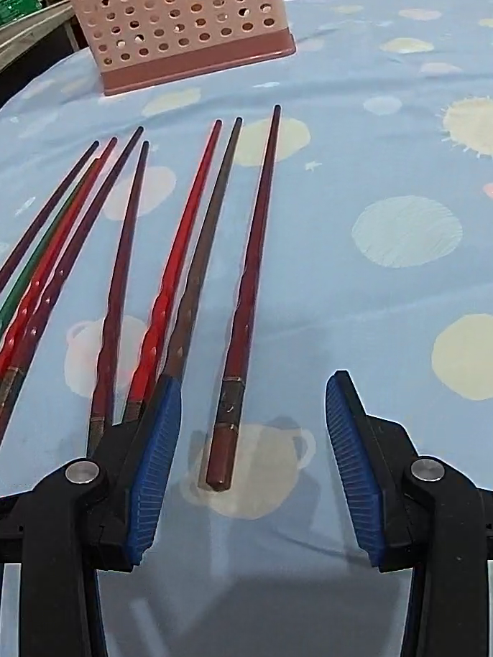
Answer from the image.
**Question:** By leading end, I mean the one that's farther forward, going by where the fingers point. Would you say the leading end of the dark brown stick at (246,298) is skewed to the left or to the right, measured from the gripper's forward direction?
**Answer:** To the right

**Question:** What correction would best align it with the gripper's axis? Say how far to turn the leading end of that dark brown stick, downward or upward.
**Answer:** Turn it downward by 34°

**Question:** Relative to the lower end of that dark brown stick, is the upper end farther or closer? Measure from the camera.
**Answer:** Farther

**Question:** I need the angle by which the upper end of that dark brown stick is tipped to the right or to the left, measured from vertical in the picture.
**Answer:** To the right by 9°

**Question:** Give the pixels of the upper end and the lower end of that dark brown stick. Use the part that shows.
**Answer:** (278,105) and (216,490)

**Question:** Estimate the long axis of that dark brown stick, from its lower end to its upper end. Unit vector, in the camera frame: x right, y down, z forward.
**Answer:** [0.13, -0.82, 0.56]

